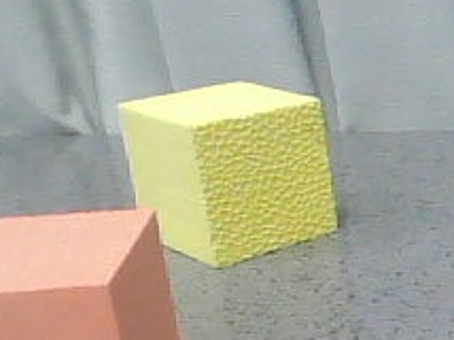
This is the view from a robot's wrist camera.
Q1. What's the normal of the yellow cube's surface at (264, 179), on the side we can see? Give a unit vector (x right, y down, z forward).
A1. (0.48, 0.17, -0.86)

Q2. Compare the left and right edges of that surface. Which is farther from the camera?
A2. Right.

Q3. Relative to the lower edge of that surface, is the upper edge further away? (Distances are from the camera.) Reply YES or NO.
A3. NO

